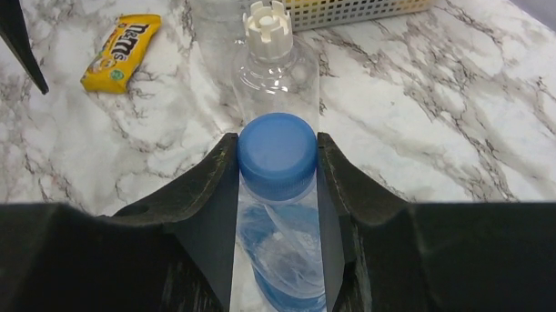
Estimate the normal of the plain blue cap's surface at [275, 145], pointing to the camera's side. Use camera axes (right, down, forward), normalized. x=-0.05, y=-0.49, z=-0.87
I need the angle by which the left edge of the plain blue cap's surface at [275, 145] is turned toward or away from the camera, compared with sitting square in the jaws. away by 1 deg
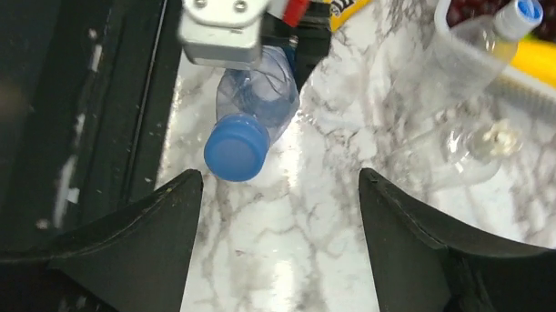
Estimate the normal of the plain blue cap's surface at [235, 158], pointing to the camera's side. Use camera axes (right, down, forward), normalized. x=-0.02, y=0.52, z=-0.86
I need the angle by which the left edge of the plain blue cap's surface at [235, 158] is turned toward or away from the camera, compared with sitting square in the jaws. toward by 1 deg
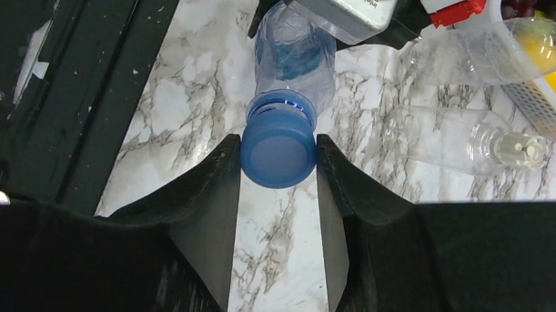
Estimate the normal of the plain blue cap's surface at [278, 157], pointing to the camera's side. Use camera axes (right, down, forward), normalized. x=0.04, y=0.50, z=-0.87
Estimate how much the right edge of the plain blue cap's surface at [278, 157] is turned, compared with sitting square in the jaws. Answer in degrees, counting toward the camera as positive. -4
